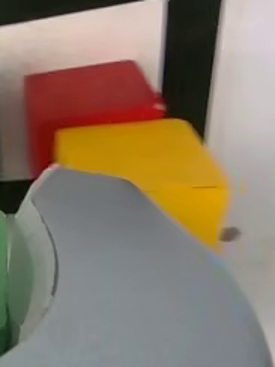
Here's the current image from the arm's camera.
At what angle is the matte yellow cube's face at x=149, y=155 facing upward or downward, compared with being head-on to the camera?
up by 58 deg
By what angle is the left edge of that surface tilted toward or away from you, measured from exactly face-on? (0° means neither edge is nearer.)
toward by 7 deg
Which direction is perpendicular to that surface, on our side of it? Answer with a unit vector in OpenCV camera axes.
(0.07, -0.82, -0.56)
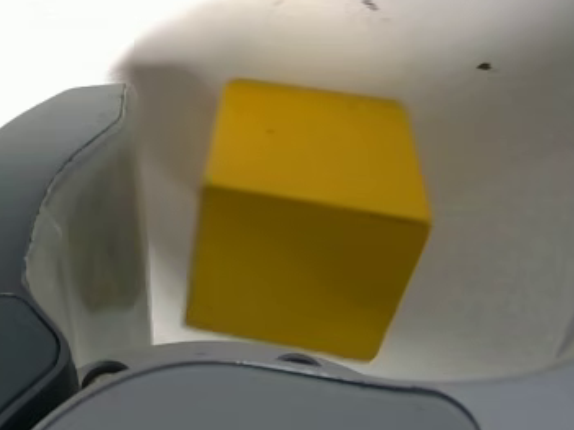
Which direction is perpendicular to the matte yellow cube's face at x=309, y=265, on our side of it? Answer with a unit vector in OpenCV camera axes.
(-0.01, 0.64, -0.77)
